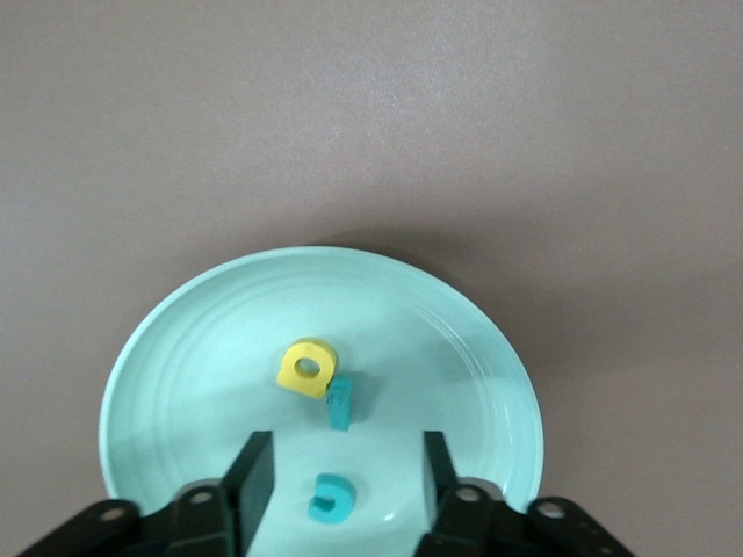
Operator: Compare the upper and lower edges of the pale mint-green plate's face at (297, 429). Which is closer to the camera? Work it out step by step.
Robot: Normal (right, down, forward): (-0.02, 0.23, -0.97)
Result: The upper edge
